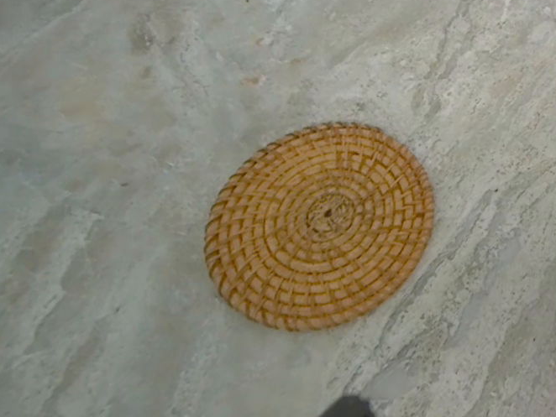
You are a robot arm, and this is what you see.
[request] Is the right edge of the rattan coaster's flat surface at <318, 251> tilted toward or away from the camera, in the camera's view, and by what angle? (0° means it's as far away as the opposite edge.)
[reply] Toward the camera by 14°
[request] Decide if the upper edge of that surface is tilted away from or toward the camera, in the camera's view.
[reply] Away from the camera
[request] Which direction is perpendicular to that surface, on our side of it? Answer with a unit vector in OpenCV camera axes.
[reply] (-0.27, -0.42, -0.87)
